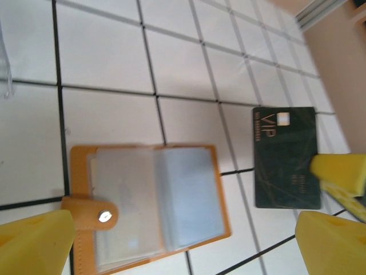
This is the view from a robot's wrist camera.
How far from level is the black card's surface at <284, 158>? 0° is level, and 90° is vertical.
45 deg

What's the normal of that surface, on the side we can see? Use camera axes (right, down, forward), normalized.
(-0.17, -0.14, -0.98)

